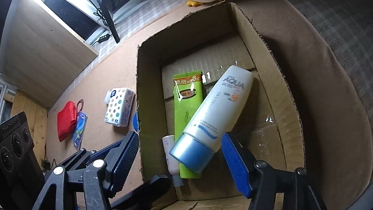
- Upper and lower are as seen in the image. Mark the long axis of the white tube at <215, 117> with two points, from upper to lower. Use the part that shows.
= <244, 68> and <183, 164>
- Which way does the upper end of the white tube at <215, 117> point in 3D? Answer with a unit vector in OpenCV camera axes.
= (0.57, -0.78, 0.26)
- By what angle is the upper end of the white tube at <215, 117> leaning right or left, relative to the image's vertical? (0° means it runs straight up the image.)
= 32° right
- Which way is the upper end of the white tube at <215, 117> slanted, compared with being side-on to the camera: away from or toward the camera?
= away
